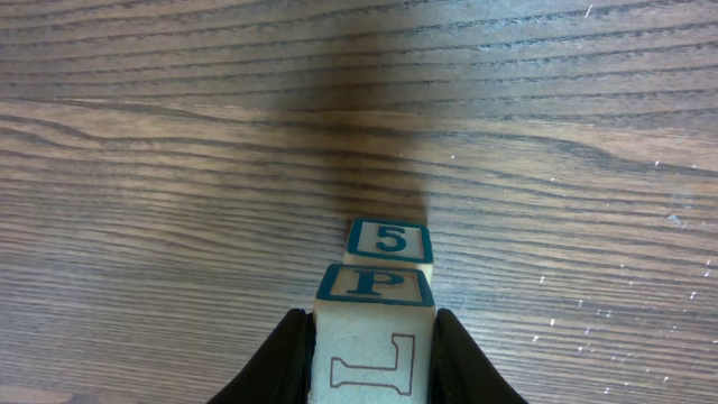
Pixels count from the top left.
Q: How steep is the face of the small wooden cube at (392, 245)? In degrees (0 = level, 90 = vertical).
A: 88 degrees
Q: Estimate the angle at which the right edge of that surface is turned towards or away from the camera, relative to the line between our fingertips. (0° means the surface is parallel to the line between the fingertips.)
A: 5 degrees away
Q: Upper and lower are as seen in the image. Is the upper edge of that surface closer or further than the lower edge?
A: further
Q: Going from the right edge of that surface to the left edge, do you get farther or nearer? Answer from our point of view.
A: nearer
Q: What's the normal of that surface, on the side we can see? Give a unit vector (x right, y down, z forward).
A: (0.10, -0.91, -0.41)
